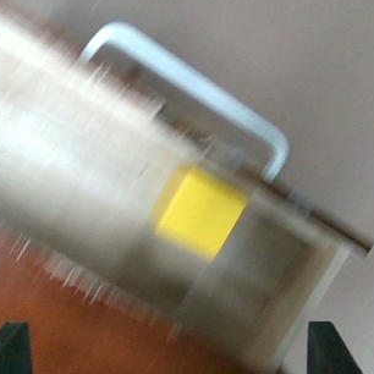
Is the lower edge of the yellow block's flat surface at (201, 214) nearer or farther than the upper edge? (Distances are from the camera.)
Farther
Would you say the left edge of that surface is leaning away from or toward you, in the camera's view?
Toward
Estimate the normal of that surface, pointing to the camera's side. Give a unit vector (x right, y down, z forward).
(0.15, 0.13, -0.98)
